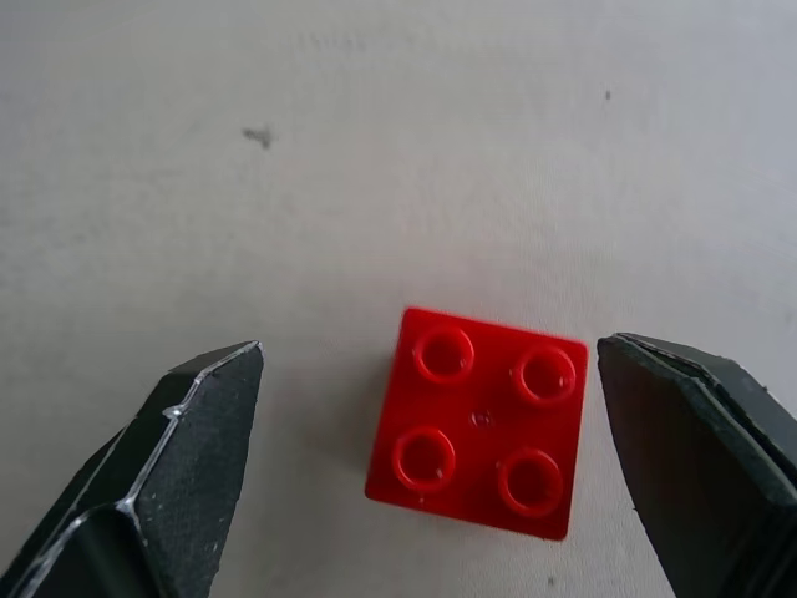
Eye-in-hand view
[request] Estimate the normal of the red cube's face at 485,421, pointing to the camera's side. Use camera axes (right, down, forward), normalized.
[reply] (-0.08, -0.28, -0.96)
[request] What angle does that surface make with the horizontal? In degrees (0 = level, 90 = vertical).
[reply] 5 deg
